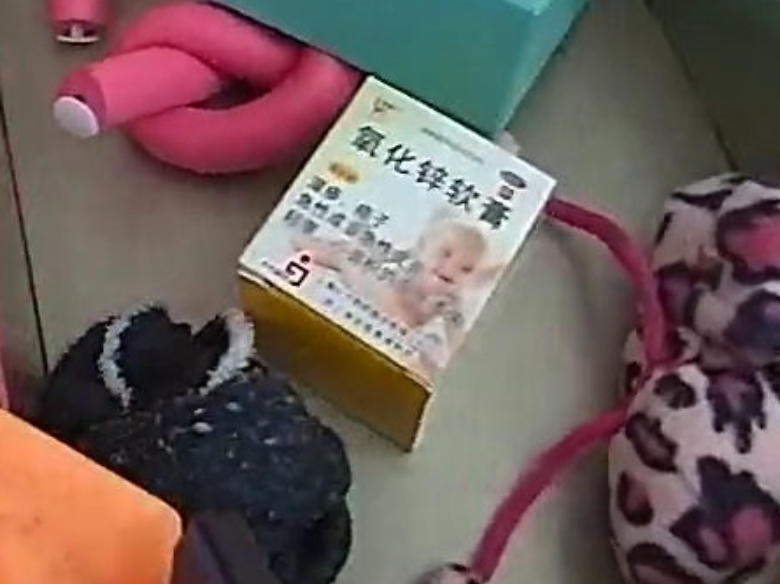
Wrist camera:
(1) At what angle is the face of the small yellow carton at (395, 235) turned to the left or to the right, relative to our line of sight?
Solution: 3 degrees right
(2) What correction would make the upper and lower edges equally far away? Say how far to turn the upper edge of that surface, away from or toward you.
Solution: turn it 25 degrees toward me
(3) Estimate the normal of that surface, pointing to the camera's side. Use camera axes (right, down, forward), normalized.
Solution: [0.05, -0.38, -0.92]
